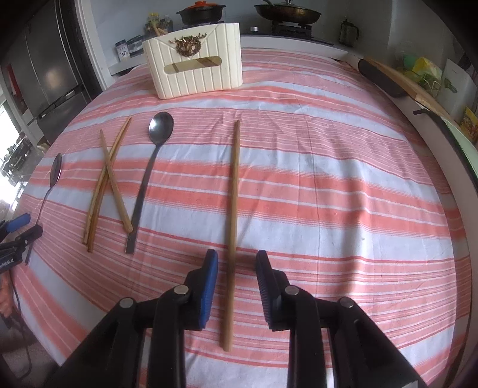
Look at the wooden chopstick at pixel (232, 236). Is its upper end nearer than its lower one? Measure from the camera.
No.
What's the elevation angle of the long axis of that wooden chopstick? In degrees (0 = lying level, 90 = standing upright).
1°.
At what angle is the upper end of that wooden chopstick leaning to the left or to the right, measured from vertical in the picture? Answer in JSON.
{"direction": "right", "degrees": 2}
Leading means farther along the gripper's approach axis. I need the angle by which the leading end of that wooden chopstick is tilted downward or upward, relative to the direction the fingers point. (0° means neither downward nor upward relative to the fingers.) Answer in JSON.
{"direction": "up", "degrees": 44}
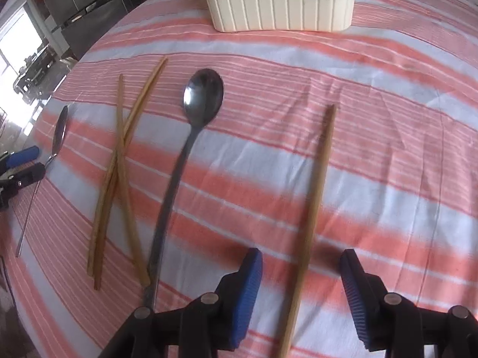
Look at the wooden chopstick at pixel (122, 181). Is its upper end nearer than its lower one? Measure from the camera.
No.
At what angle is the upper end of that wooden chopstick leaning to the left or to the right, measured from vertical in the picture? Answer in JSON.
{"direction": "left", "degrees": 7}
